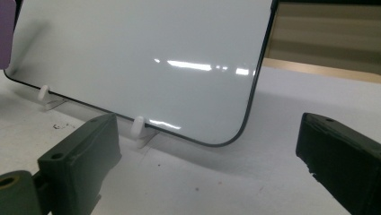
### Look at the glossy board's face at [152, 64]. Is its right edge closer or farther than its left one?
closer

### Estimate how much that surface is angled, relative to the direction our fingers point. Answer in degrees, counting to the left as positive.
23

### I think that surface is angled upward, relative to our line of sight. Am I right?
yes

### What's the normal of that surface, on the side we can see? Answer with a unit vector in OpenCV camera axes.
(-0.35, -0.13, -0.93)

